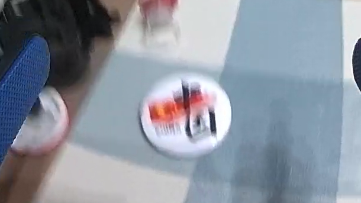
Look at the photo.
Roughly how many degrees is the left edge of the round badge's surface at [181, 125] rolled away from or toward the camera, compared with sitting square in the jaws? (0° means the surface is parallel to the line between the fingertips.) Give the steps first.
Normal (right, down, forward): [-0.17, -0.26, -0.95]
Line between the fingertips: [1.00, 0.02, -0.06]
Result: 7 degrees away from the camera
